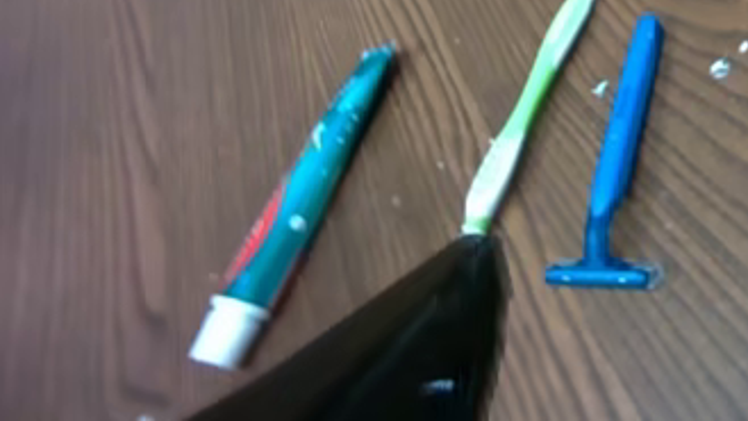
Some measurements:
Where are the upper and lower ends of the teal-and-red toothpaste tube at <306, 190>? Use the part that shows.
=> <388, 44> and <208, 363>
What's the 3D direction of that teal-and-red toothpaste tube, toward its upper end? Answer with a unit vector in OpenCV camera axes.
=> x=0.39, y=-0.90, z=0.20
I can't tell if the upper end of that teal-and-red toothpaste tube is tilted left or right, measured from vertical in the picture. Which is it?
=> right
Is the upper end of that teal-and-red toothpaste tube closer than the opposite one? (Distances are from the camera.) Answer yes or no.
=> no
